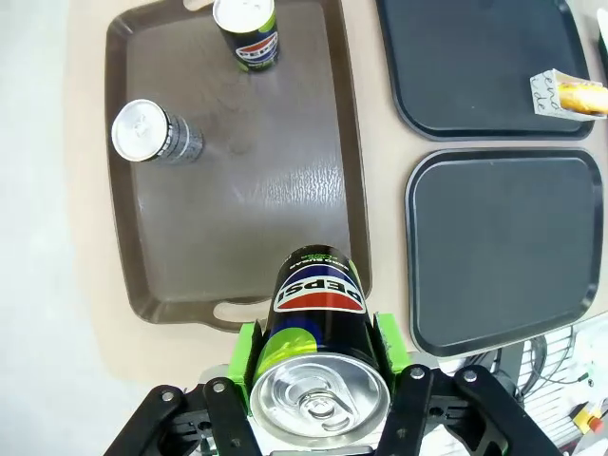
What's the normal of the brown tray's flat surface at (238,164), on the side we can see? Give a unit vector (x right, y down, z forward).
(0.02, 0.14, -0.99)
